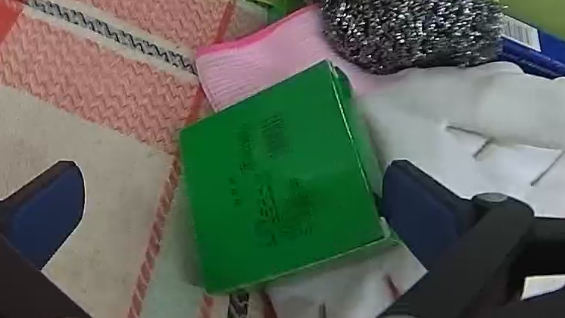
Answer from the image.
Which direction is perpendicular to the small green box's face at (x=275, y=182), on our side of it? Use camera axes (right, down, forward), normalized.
(-0.47, -0.17, -0.86)
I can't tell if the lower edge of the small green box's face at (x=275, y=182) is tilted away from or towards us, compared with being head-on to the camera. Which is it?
Towards.
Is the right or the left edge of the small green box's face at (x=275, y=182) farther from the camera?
Left.
